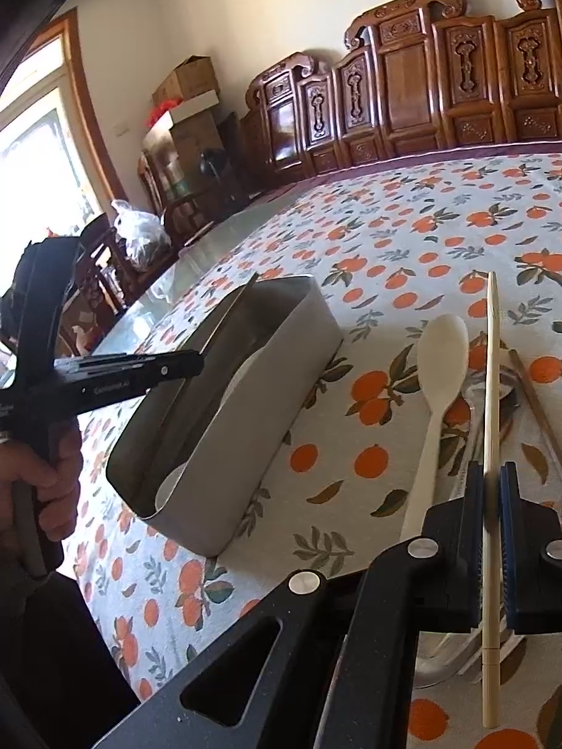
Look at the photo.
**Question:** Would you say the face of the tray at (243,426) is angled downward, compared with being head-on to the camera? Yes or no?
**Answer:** Yes

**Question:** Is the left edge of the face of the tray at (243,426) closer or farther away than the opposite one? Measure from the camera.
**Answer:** Closer

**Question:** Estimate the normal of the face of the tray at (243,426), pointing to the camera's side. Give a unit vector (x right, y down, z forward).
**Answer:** (0.68, 0.08, -0.73)

